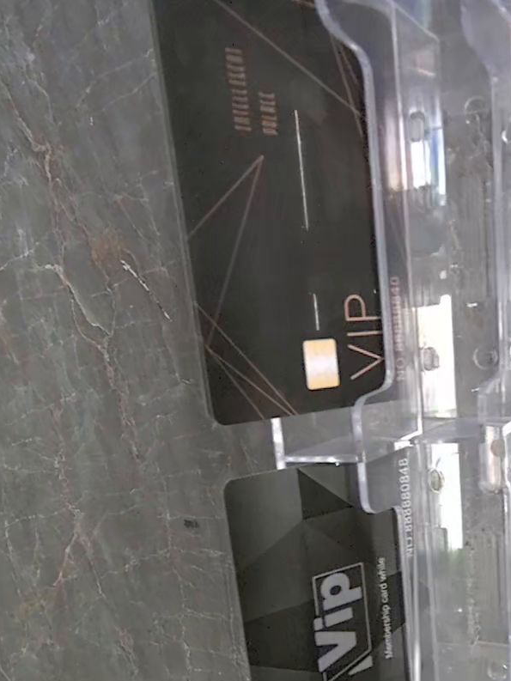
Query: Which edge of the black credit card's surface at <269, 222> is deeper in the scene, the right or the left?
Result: right
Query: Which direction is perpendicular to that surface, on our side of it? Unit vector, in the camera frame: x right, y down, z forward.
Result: (0.28, -0.03, -0.96)
